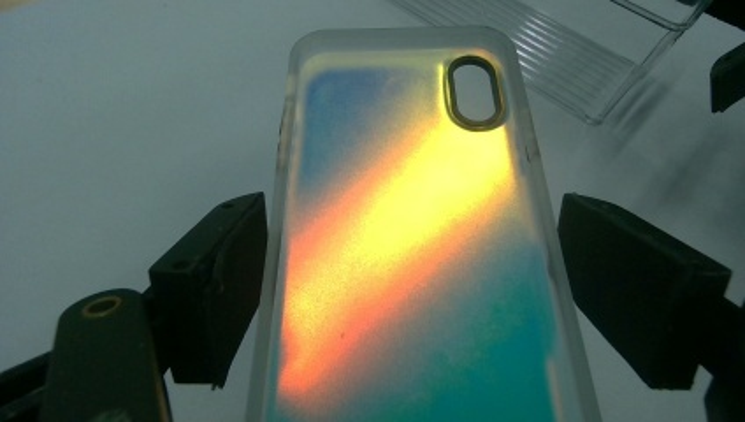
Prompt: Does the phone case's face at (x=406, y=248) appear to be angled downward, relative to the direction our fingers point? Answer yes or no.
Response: no

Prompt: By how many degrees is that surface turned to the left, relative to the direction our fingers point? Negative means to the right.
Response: 1

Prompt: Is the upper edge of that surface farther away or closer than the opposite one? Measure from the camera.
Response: farther away

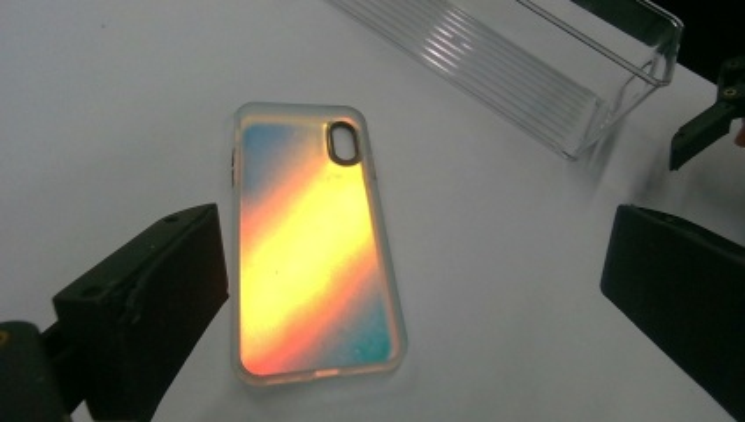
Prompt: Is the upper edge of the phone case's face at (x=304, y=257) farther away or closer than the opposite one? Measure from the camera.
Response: farther away

